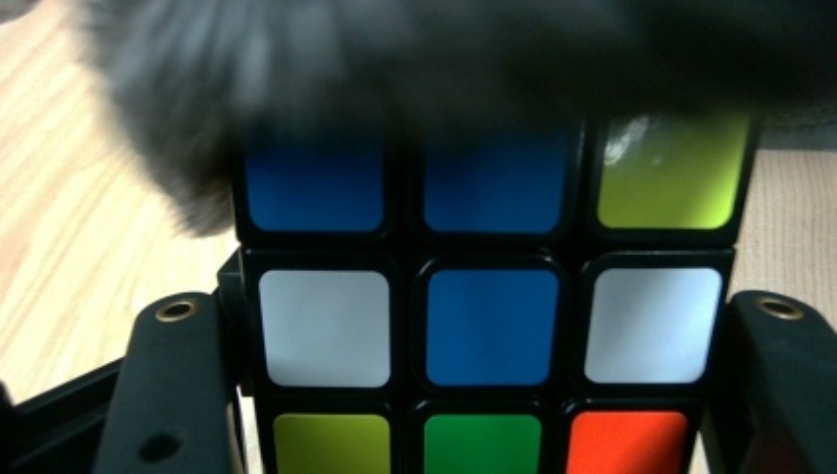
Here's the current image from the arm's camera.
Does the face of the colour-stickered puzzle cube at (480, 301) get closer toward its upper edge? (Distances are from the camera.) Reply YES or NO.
YES
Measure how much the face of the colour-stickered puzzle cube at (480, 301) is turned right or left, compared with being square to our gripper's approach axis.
Left by 2°
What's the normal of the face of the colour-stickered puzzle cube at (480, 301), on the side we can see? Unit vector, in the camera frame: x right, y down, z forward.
(-0.03, 0.18, -0.98)
